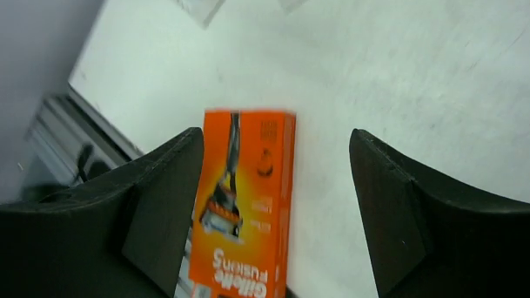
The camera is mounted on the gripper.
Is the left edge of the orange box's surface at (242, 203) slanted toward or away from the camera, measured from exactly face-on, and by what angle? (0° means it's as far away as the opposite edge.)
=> away by 34°
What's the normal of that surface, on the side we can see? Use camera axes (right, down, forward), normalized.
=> (-0.50, -0.04, -0.86)
